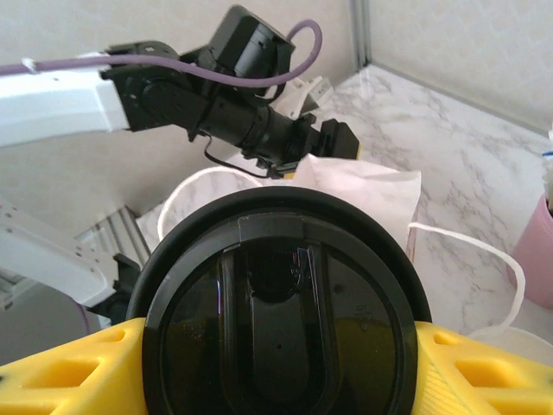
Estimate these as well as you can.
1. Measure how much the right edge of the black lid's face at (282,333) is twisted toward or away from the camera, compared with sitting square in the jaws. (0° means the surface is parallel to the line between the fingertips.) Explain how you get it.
Normal (right, down, forward): [0.04, -0.25, -0.97]
Line between the fingertips: [1.00, 0.00, -0.01]
Result: Away by 3 deg
